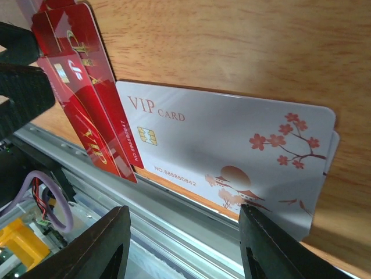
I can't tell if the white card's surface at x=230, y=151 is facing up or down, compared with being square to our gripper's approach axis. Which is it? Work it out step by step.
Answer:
Normal (right, down, forward): [-0.58, 0.53, -0.62]
Fingers: [0.00, -0.44, 0.90]
Result: down
